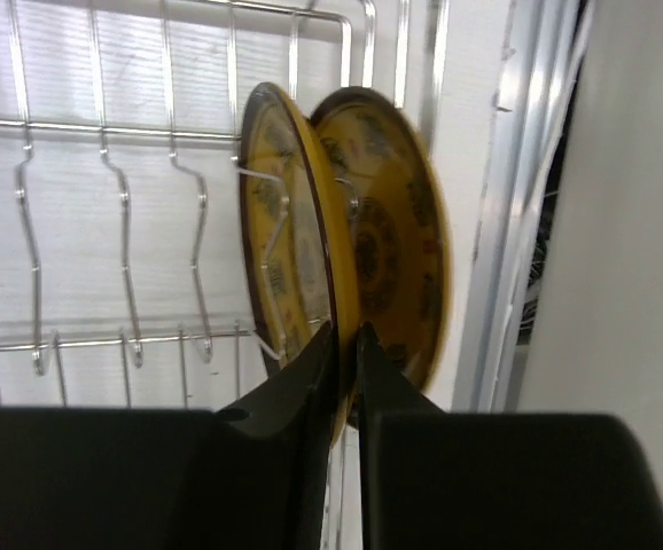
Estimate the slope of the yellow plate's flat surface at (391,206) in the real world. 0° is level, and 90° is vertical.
70°
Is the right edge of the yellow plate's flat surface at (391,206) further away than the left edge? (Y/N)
N
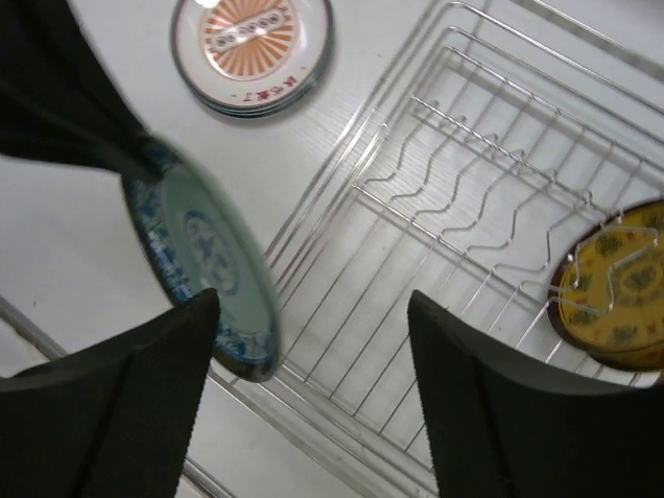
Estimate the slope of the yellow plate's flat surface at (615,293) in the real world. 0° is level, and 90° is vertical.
68°
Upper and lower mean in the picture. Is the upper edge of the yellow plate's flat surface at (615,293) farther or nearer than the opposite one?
farther
